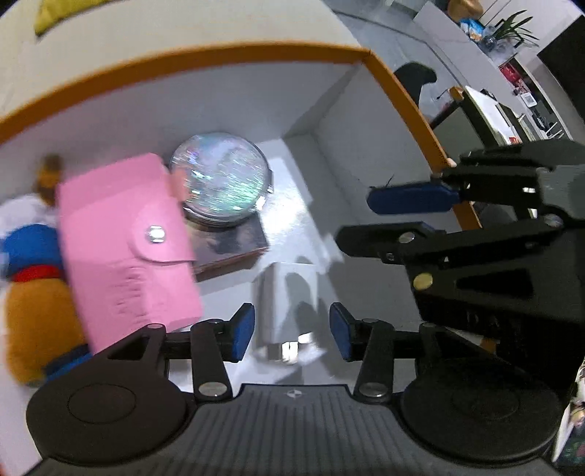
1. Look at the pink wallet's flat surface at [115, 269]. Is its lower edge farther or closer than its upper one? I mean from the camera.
closer
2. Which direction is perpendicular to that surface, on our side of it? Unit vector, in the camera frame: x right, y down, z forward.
(0.38, -0.30, -0.88)
